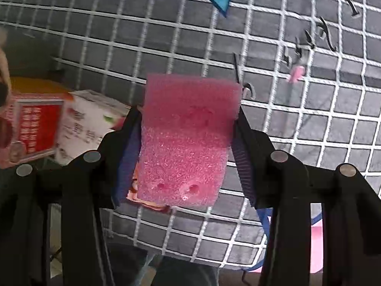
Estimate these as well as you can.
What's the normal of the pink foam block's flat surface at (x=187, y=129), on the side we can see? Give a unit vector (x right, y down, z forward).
[-0.13, 0.37, -0.92]

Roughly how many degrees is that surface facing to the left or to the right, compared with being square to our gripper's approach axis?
9 degrees to the left

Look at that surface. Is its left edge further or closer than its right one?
Further

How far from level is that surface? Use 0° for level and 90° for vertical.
8 degrees

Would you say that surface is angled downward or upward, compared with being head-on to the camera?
Downward

